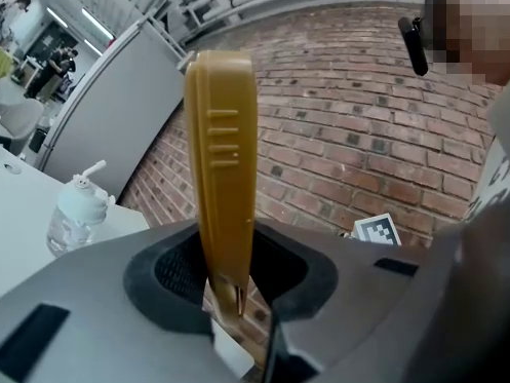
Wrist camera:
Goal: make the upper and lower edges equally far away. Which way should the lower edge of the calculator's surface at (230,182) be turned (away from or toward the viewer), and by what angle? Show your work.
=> Normal (right, down, forward): x=0.25, y=0.47, z=-0.84
Result: Turn it 25° toward the viewer
